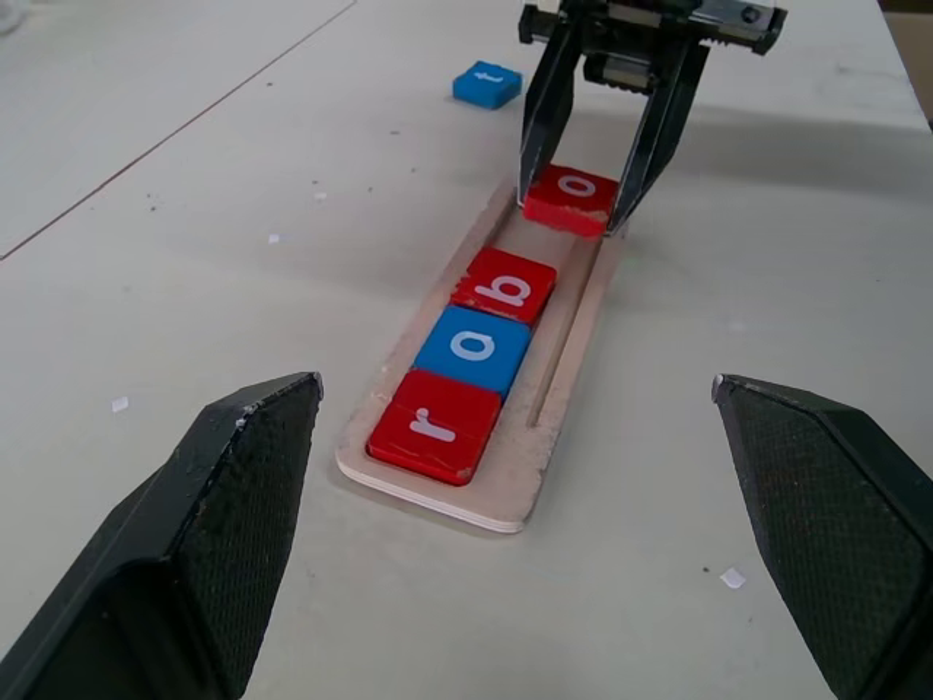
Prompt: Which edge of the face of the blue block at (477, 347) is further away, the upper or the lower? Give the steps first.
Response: Normal (right, down, forward): (0.02, -0.67, -0.74)
Result: Upper

